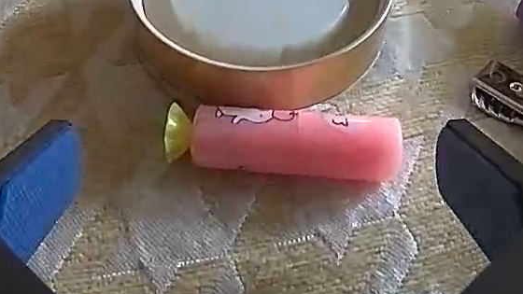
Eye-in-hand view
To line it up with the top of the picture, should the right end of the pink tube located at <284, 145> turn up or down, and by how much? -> turn it up by 7 deg
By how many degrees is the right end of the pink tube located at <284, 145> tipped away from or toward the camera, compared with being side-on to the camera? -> 0 deg
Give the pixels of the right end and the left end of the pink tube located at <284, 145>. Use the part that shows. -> <403, 156> and <165, 129>
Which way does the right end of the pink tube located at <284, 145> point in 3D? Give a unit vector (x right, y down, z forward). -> [0.99, 0.12, -0.03]
